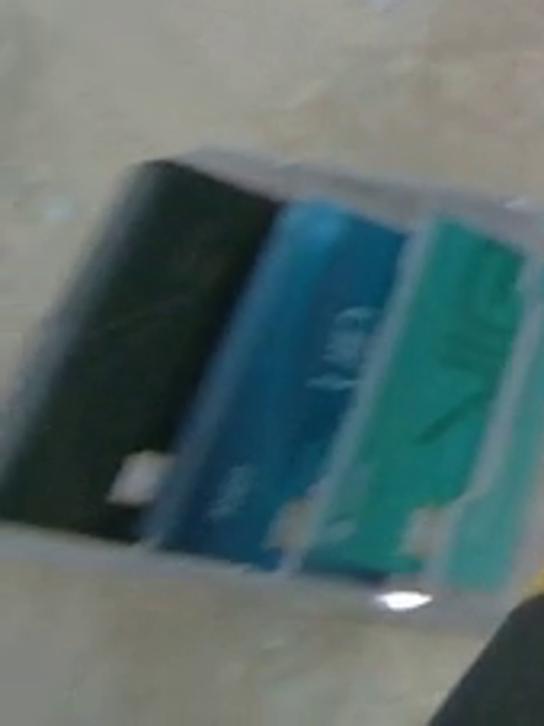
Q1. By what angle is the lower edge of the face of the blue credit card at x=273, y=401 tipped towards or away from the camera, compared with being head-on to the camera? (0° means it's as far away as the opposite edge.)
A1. 6 degrees towards

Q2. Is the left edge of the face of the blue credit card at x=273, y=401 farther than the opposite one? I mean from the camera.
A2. nope

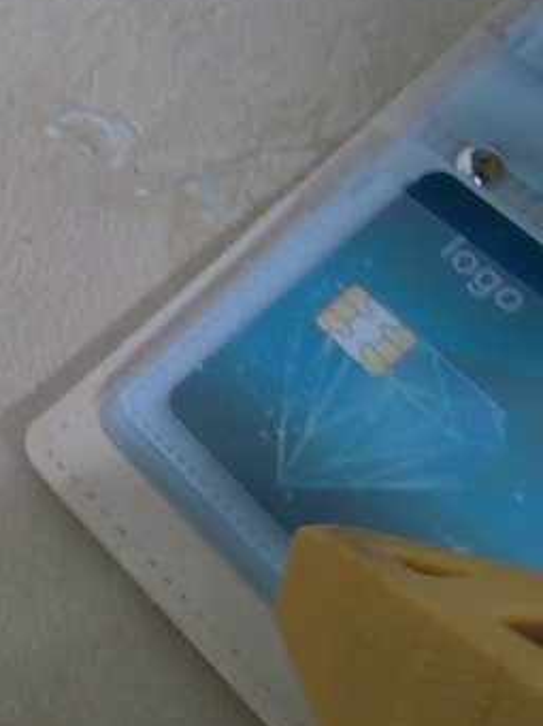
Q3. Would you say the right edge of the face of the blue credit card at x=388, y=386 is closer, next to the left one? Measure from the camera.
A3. nope

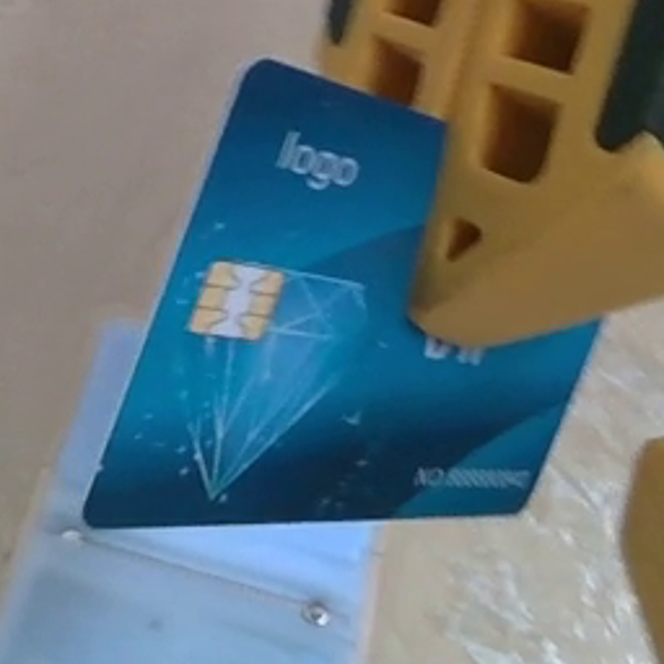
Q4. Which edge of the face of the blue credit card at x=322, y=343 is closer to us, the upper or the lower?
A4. upper

